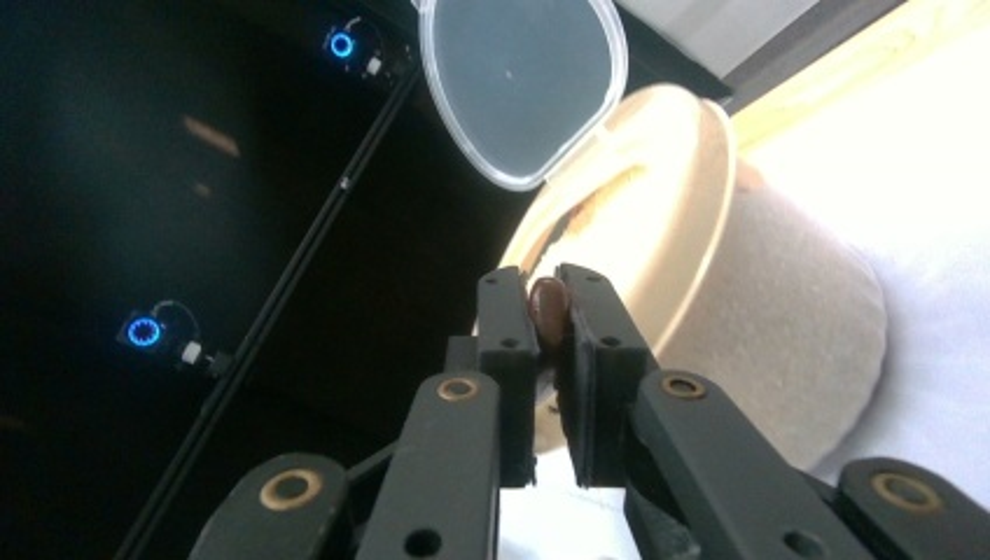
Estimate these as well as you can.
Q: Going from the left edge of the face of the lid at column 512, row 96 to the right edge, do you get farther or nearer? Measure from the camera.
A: Nearer.
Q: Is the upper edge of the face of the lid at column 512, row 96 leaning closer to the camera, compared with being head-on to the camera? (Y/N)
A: Y
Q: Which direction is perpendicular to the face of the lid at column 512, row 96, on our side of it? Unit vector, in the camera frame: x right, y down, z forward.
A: (-0.66, 0.60, -0.45)
